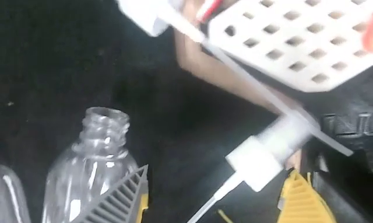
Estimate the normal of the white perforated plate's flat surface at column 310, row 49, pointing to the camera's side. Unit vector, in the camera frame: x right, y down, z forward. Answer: (-0.06, 0.25, -0.97)
